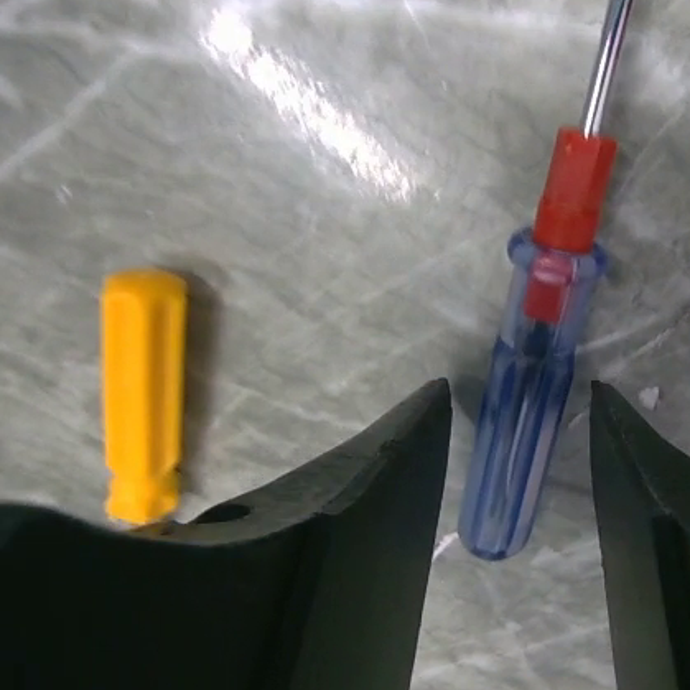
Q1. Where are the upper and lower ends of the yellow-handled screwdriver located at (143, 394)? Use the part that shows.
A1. (140, 269) and (148, 522)

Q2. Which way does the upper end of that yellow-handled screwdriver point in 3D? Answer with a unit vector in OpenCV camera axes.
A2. x=0.10, y=-0.86, z=-0.50

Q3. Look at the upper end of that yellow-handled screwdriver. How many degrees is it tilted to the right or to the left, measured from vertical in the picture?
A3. Left by 2 degrees

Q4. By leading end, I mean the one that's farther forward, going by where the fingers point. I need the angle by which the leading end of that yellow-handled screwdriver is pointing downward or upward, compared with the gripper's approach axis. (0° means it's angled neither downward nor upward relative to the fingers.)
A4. Up by 65 degrees

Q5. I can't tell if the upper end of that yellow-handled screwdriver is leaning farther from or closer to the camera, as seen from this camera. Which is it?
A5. Closer

